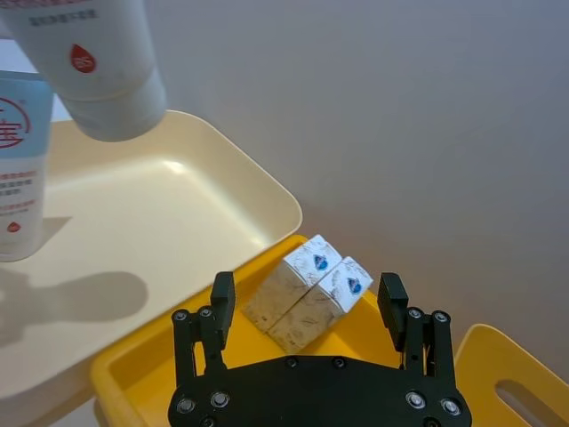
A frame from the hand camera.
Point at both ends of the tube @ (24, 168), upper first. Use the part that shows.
(31, 72) and (17, 260)
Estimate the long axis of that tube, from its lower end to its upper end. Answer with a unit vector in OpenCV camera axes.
(0.39, -0.81, -0.44)
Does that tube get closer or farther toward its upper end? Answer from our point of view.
closer
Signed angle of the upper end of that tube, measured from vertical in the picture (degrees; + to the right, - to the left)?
4
